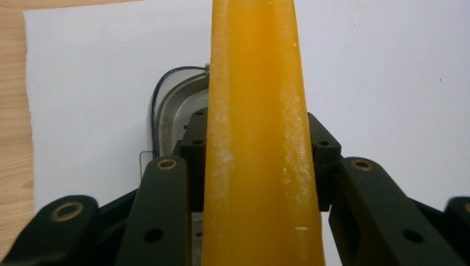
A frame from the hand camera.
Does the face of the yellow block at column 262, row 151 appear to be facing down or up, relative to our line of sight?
Up
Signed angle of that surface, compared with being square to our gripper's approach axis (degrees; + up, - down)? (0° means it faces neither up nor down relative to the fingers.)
35
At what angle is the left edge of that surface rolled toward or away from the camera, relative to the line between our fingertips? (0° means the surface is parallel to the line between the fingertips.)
0°
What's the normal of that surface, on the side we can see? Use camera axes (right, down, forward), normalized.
x=-0.01, y=-0.30, z=-0.95
